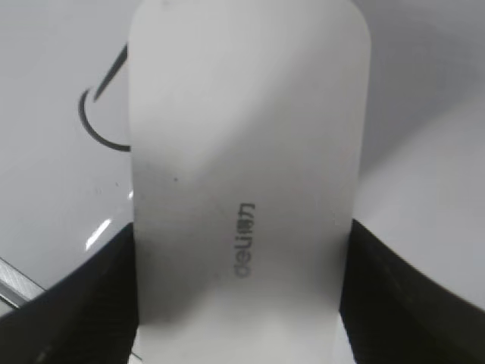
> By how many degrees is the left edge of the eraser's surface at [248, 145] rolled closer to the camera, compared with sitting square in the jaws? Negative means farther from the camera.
1
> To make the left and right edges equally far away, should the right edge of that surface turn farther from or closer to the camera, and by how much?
Turn it closer to the camera by 4 degrees.
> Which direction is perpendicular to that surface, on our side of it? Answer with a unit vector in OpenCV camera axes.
(0.05, 0.22, -0.97)
